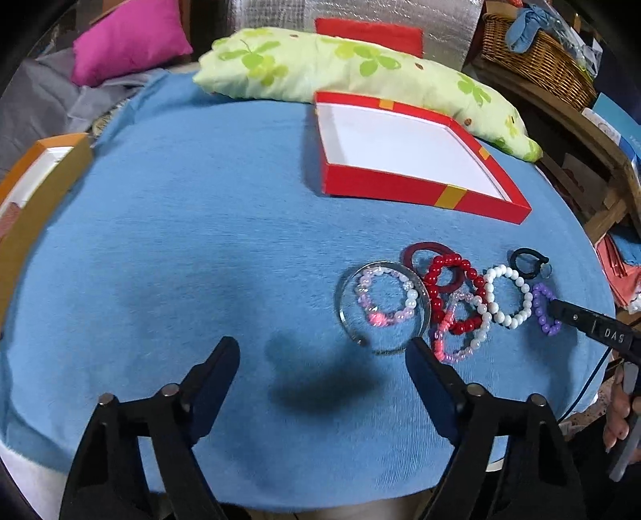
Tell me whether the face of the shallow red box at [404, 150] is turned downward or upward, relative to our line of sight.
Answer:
Up
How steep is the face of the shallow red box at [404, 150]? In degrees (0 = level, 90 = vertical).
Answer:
1°
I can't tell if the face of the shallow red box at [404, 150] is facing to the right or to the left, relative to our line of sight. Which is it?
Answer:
Right
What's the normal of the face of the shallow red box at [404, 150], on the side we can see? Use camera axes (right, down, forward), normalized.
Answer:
x=0.09, y=-0.57, z=-0.82
